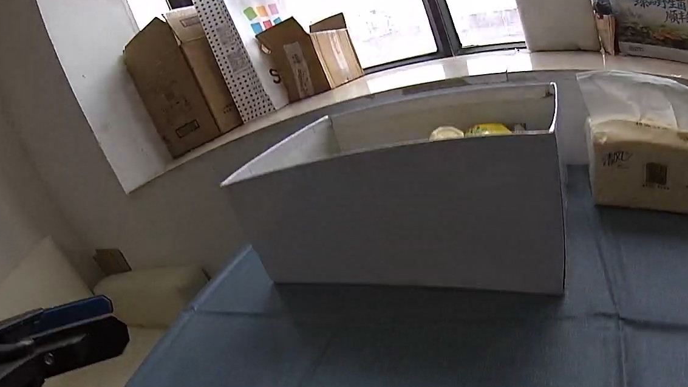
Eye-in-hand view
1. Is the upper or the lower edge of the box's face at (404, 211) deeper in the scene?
the lower edge
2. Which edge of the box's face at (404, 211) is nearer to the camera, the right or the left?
the right edge
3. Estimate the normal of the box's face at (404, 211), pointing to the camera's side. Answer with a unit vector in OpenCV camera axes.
[-0.46, 0.46, -0.76]
